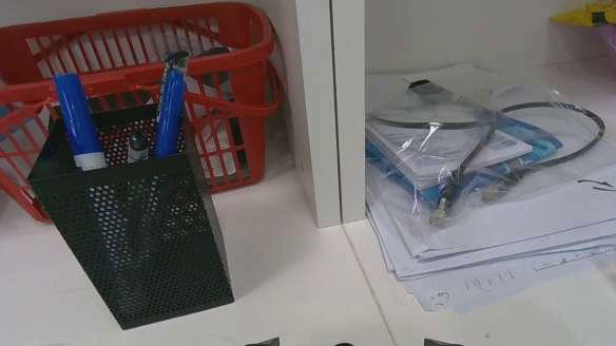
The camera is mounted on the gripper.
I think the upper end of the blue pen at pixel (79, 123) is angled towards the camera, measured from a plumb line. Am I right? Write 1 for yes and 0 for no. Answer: 0
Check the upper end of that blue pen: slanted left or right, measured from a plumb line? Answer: right
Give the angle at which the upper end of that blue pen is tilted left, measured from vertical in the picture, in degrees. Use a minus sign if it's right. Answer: 16
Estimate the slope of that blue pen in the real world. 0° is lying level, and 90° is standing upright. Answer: 63 degrees
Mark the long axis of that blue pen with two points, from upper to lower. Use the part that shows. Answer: (64, 74) and (92, 169)
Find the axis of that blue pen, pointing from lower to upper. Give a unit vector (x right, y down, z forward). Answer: (-0.14, -0.99, -0.09)
